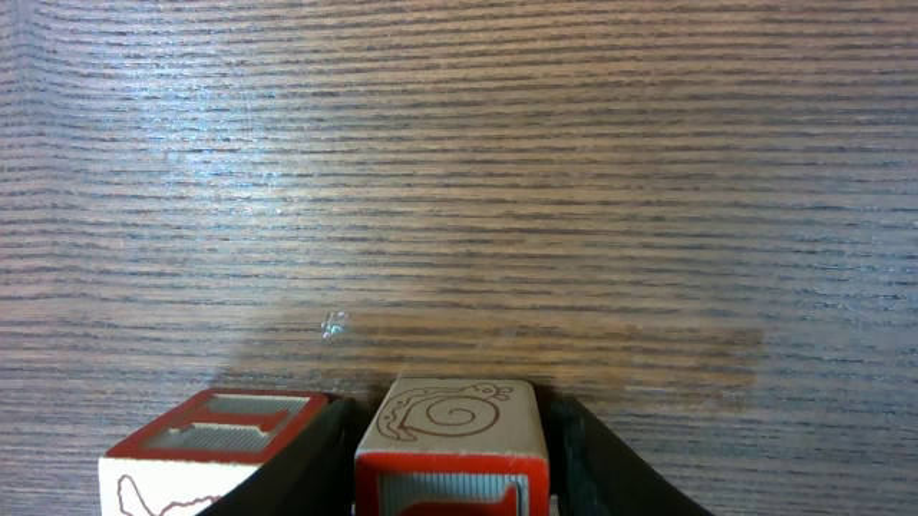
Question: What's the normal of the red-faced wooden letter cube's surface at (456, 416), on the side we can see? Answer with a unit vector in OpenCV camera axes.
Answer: [-0.02, -0.98, -0.18]

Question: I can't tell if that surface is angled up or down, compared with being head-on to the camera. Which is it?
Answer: up

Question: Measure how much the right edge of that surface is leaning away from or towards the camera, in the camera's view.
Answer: 3° towards

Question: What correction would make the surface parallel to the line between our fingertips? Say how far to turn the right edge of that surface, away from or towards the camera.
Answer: turn it 2° away from the camera

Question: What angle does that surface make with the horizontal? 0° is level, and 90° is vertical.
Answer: 85°

